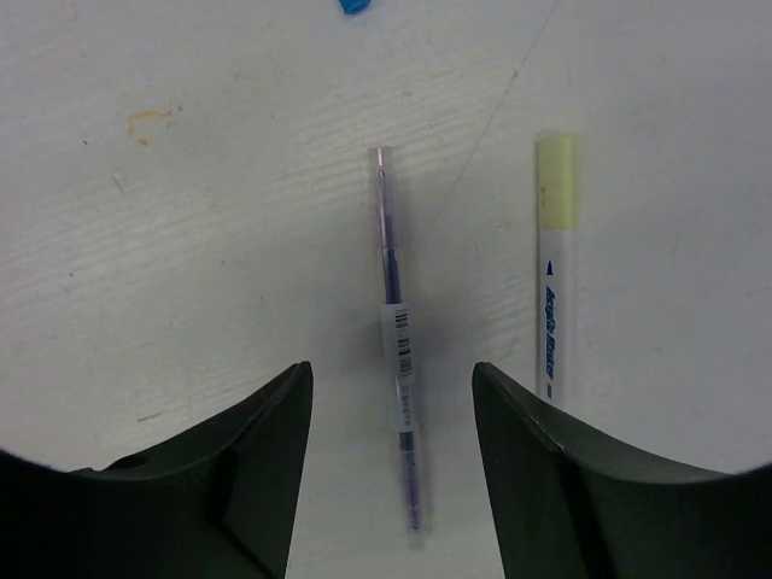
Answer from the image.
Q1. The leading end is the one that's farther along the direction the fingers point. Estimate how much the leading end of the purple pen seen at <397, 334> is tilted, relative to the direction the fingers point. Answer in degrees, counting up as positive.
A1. 51

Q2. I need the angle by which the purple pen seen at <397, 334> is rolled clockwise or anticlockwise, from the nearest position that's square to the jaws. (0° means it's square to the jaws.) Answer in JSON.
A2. {"direction": "anticlockwise", "degrees": 7}

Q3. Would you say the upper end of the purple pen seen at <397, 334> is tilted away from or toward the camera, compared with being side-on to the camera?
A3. toward

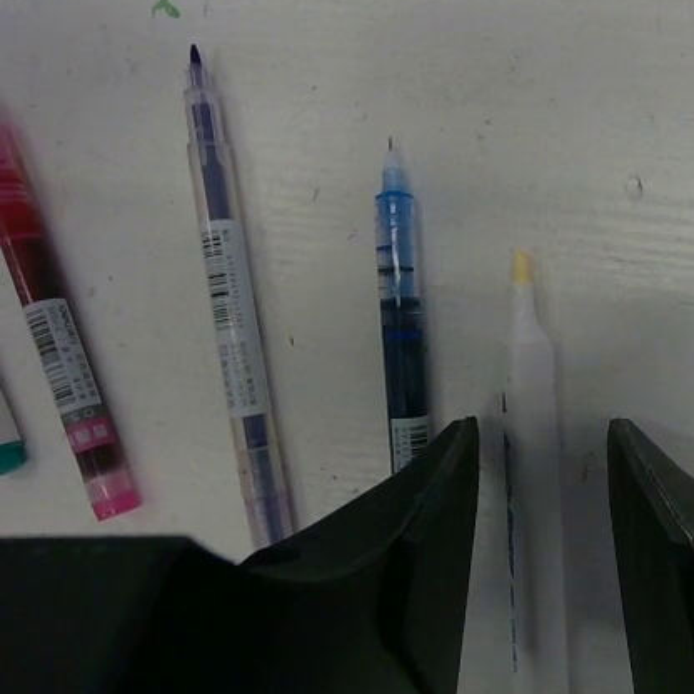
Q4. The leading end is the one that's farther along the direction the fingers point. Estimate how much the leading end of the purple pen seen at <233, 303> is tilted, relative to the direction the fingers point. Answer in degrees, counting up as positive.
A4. 40

